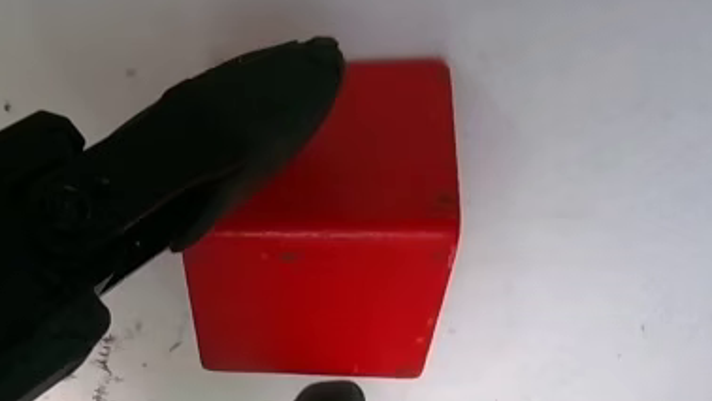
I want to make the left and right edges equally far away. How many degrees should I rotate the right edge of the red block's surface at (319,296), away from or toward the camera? Turn it 4 degrees away from the camera
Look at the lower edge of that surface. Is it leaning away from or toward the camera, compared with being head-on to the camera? Away
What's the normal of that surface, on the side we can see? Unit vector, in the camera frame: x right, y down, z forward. x=-0.01, y=0.66, z=-0.75
